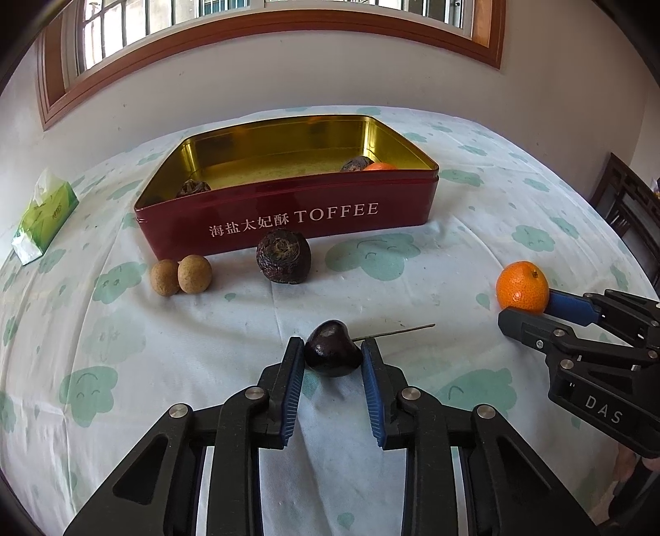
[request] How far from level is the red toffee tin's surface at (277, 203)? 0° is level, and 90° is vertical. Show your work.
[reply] Normal (right, down, forward): [0.22, 0.69, -0.69]
Up: [0.01, -0.67, -0.74]
Result: 88 degrees.
